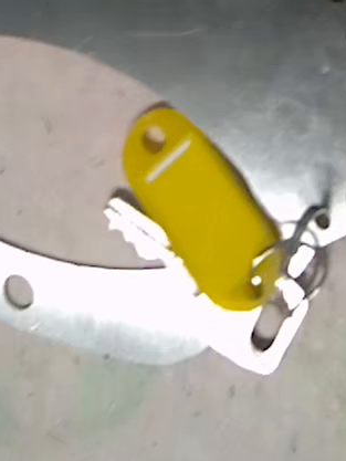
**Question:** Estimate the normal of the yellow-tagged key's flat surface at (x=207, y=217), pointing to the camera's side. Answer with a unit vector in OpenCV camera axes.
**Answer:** (-0.34, 0.34, -0.88)

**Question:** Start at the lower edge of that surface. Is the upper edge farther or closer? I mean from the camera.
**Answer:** closer

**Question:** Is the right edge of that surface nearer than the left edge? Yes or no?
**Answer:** yes

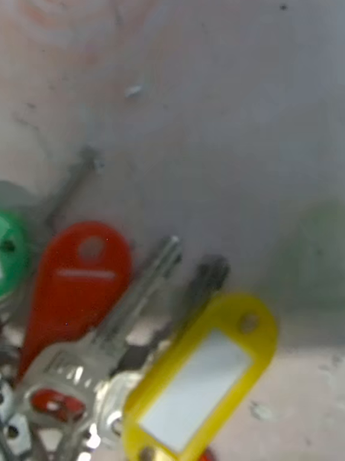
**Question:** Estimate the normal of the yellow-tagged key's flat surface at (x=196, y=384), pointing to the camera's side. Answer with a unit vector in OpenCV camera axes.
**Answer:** (0.05, 0.30, -0.95)

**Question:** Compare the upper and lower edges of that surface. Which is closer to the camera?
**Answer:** upper

